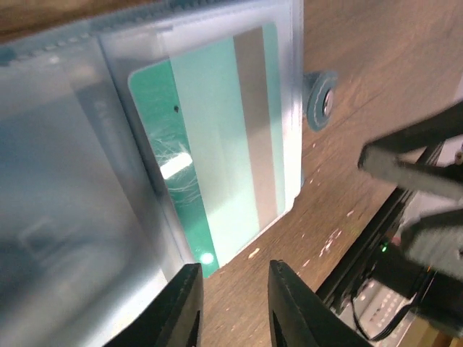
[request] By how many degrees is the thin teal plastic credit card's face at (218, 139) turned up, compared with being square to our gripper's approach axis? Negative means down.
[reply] -6
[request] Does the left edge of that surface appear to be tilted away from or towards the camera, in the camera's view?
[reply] towards the camera
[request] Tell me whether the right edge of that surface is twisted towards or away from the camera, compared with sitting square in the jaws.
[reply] away from the camera
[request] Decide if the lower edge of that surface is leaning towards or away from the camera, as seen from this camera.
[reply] away from the camera
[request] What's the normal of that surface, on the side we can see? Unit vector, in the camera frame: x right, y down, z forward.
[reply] [0.67, 0.37, -0.64]
